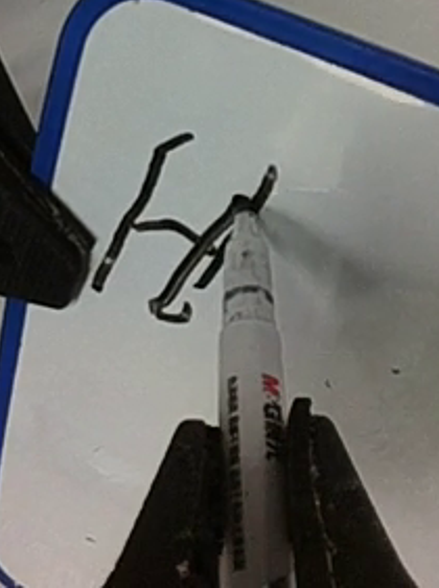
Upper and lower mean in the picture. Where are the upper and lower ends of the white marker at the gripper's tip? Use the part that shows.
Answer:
<245, 210> and <262, 587>
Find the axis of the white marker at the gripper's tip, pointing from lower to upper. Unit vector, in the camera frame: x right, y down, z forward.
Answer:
x=0.01, y=-0.62, z=0.78
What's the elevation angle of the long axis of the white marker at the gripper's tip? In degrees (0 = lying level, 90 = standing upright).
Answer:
28°
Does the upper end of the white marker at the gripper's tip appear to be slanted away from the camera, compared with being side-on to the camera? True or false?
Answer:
true
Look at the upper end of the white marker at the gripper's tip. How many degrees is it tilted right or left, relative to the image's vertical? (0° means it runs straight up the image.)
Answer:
left by 3°
